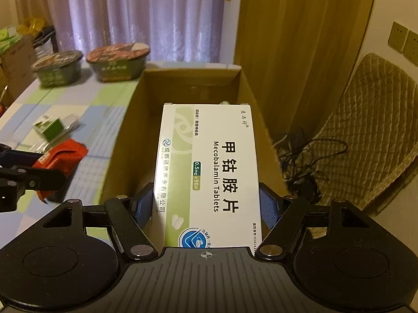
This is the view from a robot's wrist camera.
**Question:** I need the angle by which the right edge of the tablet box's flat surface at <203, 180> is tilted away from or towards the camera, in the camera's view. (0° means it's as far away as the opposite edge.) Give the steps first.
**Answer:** Normal (right, down, forward): (0.03, -0.42, -0.91)
Result: 0 deg

